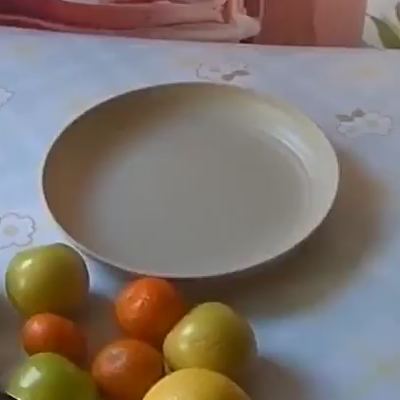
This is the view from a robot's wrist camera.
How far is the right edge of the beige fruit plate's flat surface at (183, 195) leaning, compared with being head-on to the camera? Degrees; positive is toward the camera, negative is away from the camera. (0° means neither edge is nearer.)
4

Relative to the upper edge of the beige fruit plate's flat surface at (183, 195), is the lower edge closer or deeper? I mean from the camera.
closer

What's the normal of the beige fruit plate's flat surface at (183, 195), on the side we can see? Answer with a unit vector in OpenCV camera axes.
x=-0.03, y=-0.72, z=-0.70

